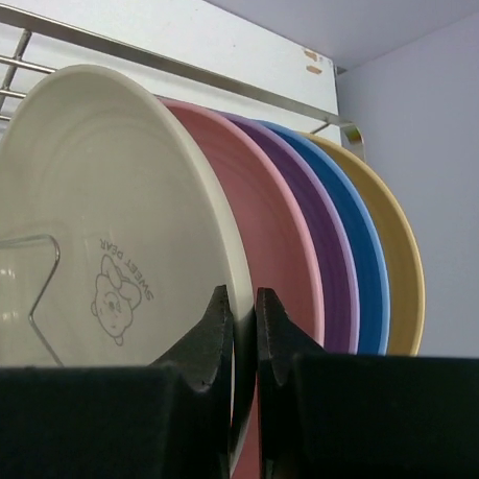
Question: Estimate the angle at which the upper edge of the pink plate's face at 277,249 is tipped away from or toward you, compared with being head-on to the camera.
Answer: 1° away from me

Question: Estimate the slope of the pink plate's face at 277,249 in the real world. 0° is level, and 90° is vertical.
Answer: 80°

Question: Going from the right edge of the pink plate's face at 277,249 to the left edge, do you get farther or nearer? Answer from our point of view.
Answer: Farther

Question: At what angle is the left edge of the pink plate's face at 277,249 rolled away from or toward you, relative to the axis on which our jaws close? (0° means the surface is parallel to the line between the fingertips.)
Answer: 37° away from me

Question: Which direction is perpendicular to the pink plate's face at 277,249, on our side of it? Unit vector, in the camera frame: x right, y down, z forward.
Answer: x=-0.62, y=-0.03, z=-0.79

